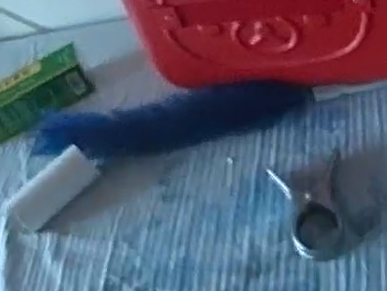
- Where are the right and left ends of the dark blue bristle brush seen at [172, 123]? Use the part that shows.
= [314, 97] and [30, 148]
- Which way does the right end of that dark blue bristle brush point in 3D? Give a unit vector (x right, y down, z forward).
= x=0.95, y=-0.16, z=-0.27
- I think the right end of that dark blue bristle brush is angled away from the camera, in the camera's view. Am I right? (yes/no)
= no
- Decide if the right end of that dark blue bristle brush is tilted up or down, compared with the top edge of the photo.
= up
